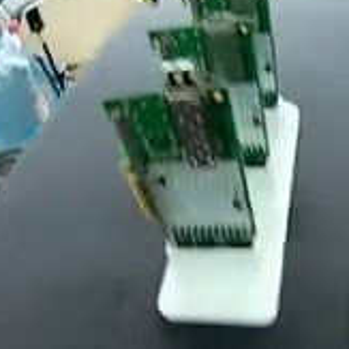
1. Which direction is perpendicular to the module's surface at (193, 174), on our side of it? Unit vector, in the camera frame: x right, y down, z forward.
[-0.20, 0.65, -0.73]
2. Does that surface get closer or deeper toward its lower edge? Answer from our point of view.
Deeper
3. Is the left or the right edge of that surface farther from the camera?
Left
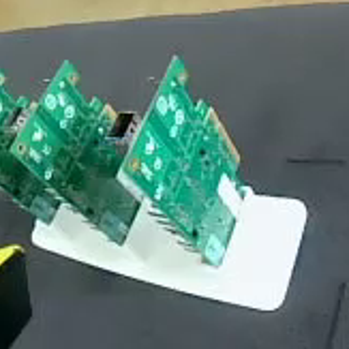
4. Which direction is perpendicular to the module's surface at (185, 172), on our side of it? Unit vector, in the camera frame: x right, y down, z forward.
[0.83, 0.12, -0.54]
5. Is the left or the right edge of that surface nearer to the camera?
Left
